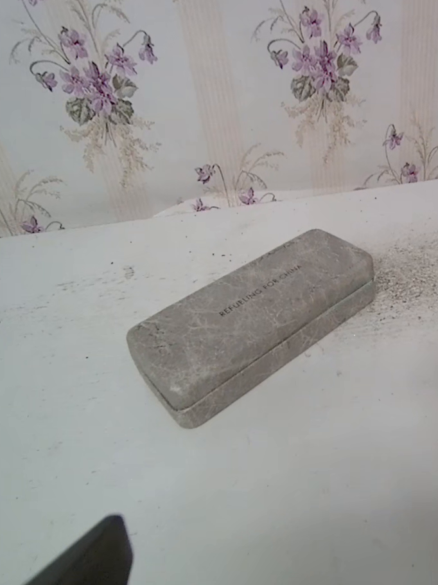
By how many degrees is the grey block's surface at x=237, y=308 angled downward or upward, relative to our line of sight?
51 degrees up

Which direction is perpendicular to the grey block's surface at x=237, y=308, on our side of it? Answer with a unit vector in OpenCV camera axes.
[-0.19, -0.78, -0.59]

